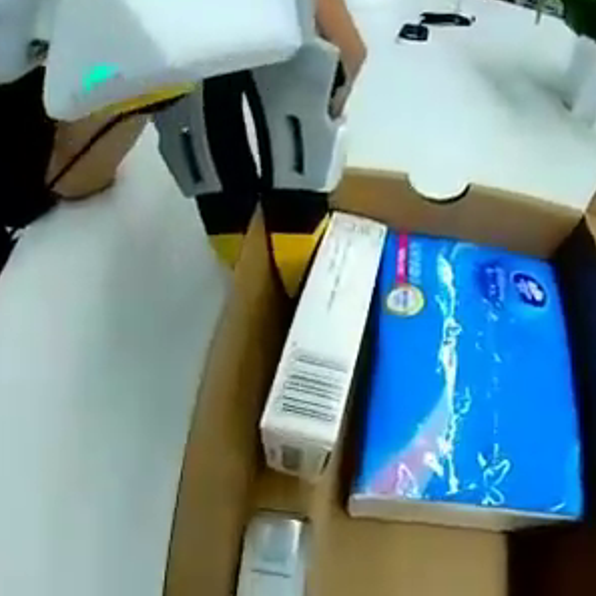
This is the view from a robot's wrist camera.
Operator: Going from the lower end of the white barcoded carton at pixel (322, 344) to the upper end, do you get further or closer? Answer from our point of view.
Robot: further
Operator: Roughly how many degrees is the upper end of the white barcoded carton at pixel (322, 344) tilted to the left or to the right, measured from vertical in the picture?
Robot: 16° right
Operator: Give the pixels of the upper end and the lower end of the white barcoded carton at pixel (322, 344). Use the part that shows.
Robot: (359, 217) and (285, 473)
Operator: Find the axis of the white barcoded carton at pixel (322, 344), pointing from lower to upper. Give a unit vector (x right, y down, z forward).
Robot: [0.26, -0.76, 0.59]
